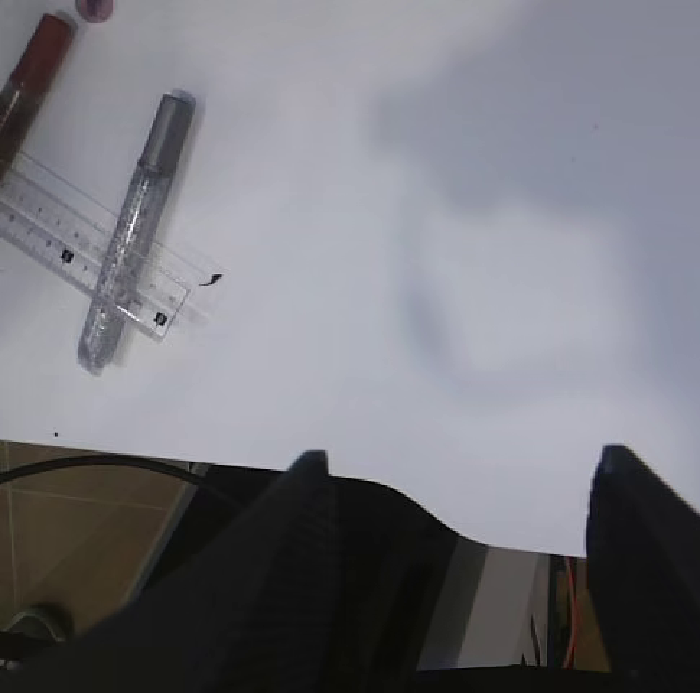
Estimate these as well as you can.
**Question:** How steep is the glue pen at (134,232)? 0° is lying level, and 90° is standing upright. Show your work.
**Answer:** Ends: upper (180,93); lower (87,372)
Axis, lower to upper (right, down, forward): x=0.36, y=-0.88, z=-0.31
Up: x=-0.29, y=0.20, z=-0.94
Result: 0°.

